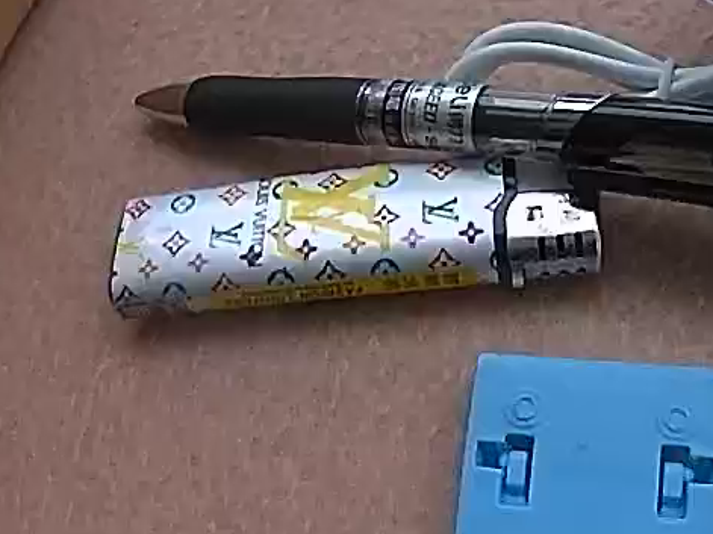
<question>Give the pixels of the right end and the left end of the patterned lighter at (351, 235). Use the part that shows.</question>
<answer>(597, 215) and (107, 260)</answer>
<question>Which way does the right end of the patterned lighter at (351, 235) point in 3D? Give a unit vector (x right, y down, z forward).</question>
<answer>[0.98, -0.08, -0.21]</answer>
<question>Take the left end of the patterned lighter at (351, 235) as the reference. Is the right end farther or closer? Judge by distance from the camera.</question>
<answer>closer</answer>
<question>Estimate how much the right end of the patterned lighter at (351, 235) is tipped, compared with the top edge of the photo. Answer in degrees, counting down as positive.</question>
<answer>-5</answer>
